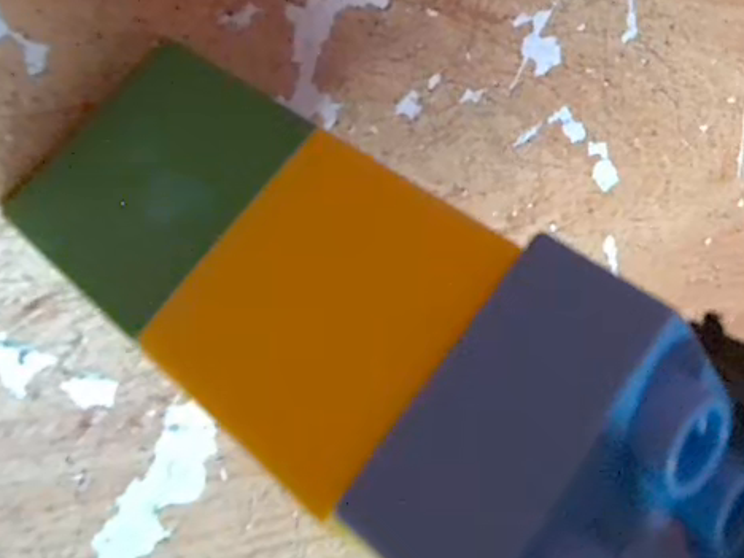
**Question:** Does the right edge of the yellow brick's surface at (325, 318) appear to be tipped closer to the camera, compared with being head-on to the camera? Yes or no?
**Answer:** yes

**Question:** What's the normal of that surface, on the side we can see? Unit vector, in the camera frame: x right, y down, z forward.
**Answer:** x=-0.48, y=-0.43, z=-0.76

